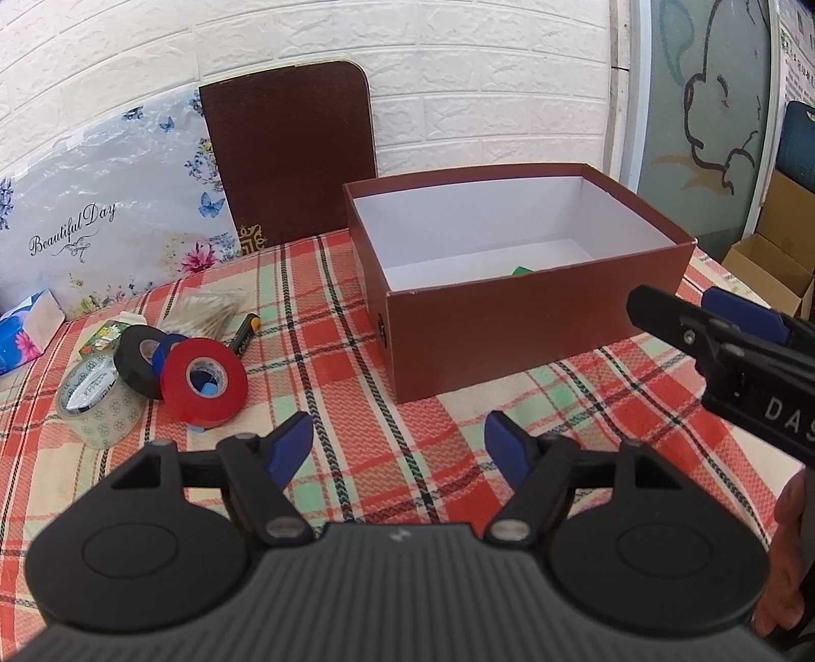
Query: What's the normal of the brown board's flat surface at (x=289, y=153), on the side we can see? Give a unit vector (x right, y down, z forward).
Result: [0.35, 0.56, -0.76]
